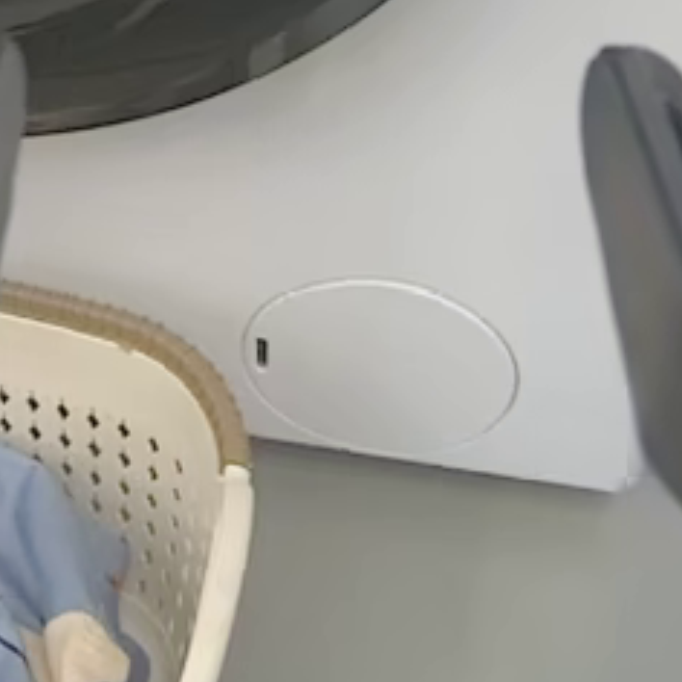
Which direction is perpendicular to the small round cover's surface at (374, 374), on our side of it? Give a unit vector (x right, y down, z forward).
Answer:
(-0.13, 0.78, -0.61)
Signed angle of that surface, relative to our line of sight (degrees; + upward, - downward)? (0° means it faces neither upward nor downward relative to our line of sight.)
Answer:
-53
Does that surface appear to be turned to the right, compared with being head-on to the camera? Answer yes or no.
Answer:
No
